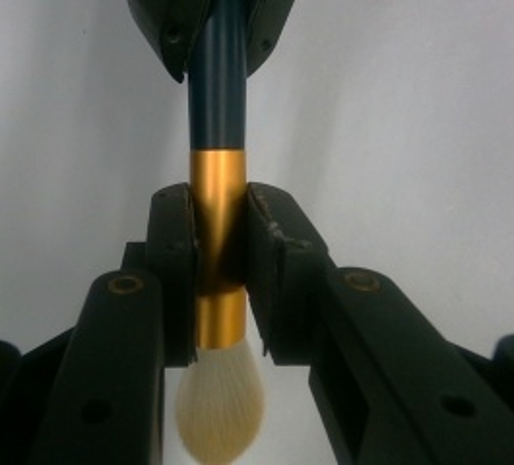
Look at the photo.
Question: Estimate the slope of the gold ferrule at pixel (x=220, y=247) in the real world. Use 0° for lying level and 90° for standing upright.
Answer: 10°

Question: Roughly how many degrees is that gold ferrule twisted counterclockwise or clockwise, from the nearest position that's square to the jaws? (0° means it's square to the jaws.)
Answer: 4° counterclockwise

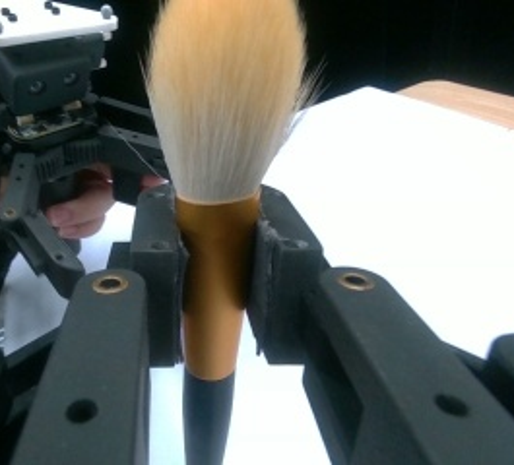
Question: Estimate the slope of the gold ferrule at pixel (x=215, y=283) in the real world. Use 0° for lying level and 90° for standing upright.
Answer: 74°

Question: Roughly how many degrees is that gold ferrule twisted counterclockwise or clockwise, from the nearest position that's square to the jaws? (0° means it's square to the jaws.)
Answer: 0°

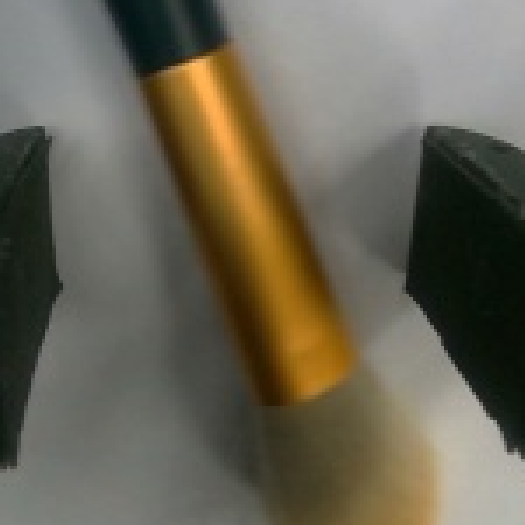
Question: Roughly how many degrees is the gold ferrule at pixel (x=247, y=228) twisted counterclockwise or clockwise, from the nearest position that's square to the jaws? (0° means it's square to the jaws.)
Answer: 21° counterclockwise

